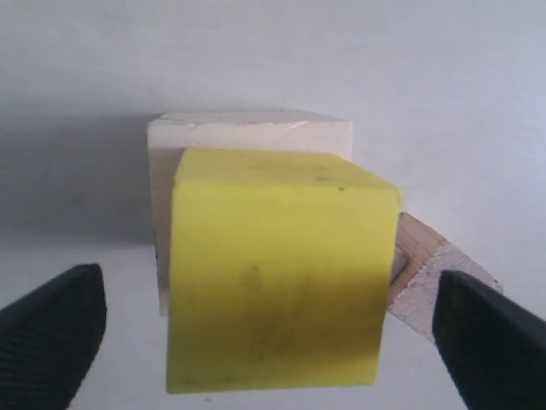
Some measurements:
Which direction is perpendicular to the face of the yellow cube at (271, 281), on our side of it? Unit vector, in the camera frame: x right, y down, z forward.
[0.14, 0.21, -0.97]
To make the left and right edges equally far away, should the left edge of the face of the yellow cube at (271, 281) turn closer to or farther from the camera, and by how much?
Turn it 9 degrees farther from the camera
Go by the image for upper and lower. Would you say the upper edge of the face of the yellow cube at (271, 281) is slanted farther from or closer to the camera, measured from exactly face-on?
Closer
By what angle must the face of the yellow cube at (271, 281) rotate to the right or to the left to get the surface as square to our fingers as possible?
Turn it 8 degrees left
